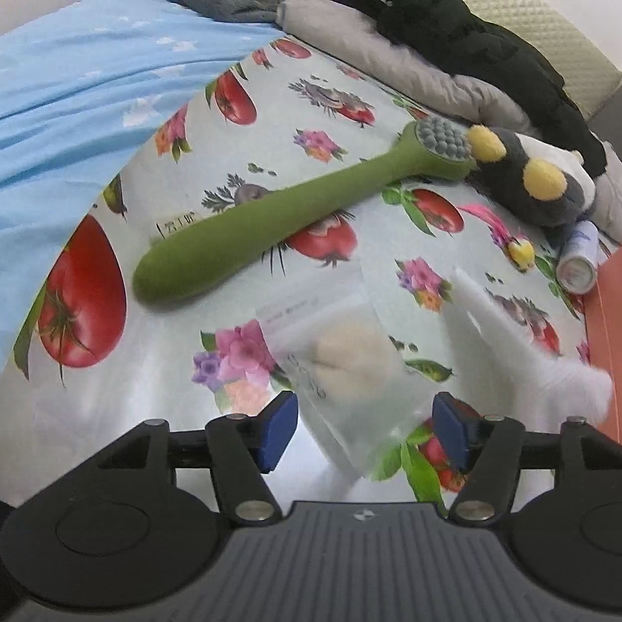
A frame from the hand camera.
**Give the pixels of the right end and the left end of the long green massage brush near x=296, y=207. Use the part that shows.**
x=465, y=135 and x=137, y=298

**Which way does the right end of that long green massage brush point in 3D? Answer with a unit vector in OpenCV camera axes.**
[0.60, -0.51, 0.62]

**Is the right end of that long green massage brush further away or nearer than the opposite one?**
further away

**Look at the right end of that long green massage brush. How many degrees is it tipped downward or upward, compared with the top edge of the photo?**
26 degrees up

